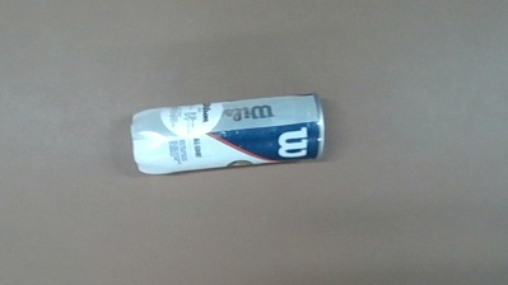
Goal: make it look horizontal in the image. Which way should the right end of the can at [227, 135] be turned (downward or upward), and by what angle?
turn it downward by 6 degrees
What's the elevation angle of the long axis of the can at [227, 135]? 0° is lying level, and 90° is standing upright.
1 degree
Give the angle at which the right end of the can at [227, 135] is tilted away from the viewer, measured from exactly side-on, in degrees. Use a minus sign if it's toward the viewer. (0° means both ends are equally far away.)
1
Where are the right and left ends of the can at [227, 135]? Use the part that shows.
[324, 124] and [132, 146]
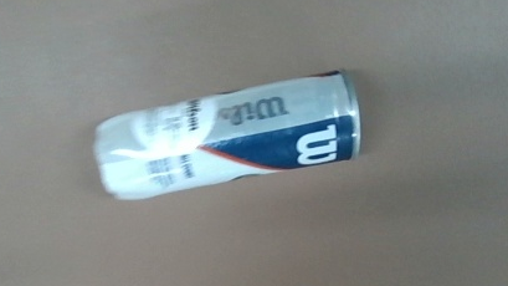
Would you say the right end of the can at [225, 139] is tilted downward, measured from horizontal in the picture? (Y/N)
N
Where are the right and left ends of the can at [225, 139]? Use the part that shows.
[358, 110] and [98, 168]
